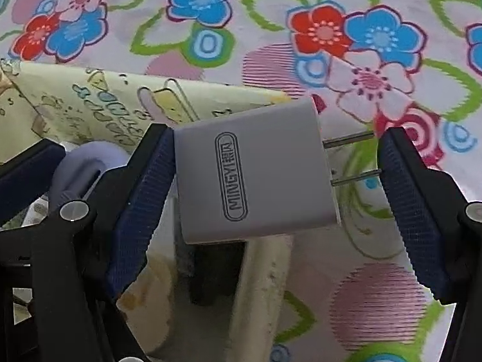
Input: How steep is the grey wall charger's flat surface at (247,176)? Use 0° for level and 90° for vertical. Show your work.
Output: Normal (right, down, forward): (-0.24, -0.21, -0.95)
Up: (-0.15, -0.38, -0.91)
Result: 11 degrees
